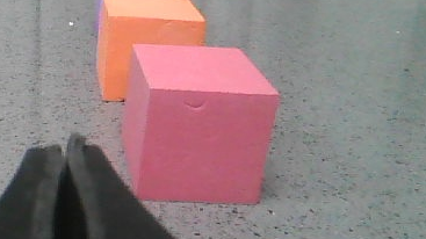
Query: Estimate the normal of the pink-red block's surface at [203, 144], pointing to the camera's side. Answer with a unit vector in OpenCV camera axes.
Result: (0.22, 0.47, -0.85)
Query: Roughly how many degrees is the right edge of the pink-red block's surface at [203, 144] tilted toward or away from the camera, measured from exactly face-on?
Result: 14° away
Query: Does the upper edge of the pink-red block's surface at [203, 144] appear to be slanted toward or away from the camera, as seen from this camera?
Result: Toward
